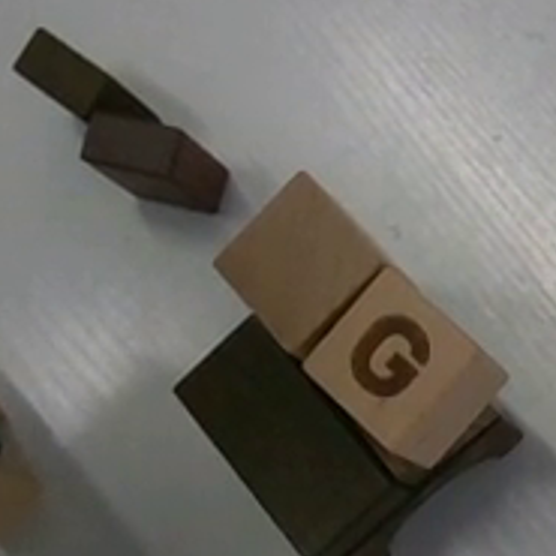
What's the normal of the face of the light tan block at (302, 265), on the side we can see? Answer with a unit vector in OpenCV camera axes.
[-0.40, -0.27, -0.88]
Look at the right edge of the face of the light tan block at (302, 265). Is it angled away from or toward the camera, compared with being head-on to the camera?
toward
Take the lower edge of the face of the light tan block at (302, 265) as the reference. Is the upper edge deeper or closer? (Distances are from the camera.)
deeper
